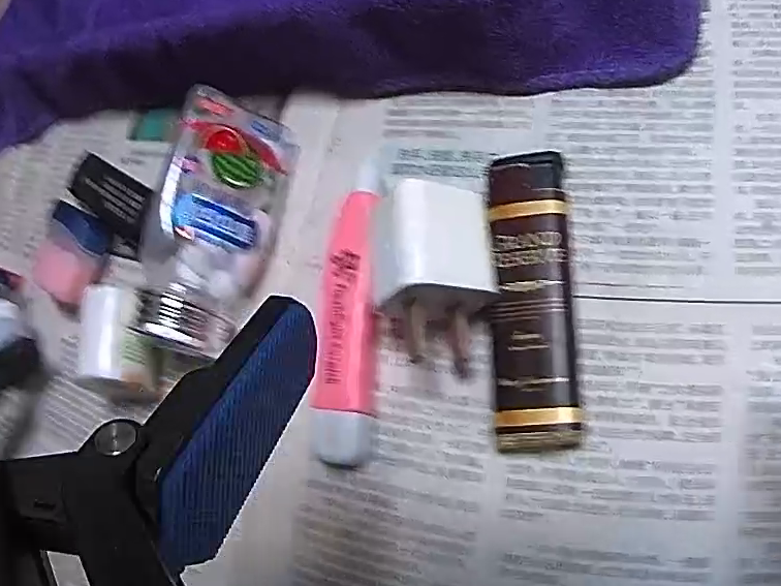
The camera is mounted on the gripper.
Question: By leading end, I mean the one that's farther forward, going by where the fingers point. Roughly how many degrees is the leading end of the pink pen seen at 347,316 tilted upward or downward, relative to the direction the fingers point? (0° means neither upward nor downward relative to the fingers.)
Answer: 42 degrees up.

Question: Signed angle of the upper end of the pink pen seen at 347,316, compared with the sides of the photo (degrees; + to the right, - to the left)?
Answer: 2

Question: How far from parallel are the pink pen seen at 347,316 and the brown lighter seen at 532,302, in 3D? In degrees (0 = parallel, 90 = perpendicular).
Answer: 3 degrees.

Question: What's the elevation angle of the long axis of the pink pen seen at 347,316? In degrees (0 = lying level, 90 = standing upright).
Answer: 1 degree.

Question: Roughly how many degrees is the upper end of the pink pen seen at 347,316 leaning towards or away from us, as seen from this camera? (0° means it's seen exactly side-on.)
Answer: 16 degrees away.

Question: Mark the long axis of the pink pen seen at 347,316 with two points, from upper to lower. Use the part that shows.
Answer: 356,165 and 346,467

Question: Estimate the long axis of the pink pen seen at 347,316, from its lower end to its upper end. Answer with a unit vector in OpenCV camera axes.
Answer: (0.03, -0.95, 0.30)

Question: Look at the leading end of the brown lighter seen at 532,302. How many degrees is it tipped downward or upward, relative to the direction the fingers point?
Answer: 42 degrees up.

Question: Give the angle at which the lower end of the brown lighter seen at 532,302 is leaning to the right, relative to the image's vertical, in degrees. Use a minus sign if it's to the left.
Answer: 1

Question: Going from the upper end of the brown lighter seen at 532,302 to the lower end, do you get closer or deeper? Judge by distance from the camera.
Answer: Closer.

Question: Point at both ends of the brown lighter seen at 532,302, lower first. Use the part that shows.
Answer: 536,450 and 529,152

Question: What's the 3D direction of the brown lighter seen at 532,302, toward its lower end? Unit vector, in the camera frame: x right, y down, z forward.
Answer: (-0.08, 0.95, -0.29)

